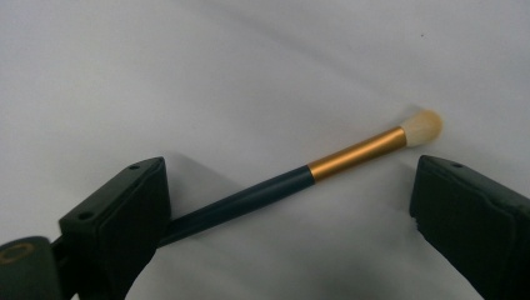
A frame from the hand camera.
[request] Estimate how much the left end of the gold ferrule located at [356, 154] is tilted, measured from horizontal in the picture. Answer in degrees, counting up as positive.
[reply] -22
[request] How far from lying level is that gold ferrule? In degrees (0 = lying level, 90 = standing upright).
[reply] 3 degrees
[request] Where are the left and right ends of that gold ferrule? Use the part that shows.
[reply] [311, 172] and [405, 134]
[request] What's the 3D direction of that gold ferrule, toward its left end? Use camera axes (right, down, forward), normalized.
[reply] x=-0.92, y=0.38, z=0.05
